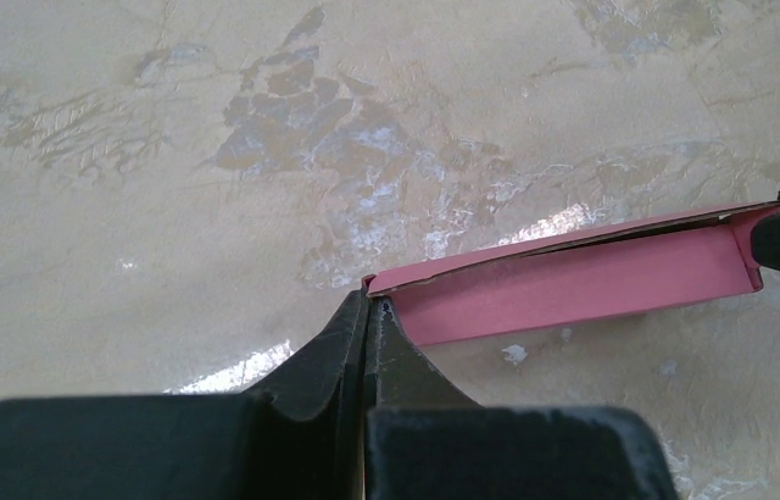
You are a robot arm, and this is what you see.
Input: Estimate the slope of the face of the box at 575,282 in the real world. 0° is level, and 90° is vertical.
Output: 12 degrees
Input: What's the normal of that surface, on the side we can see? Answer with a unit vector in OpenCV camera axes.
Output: x=-0.05, y=-0.05, z=-1.00
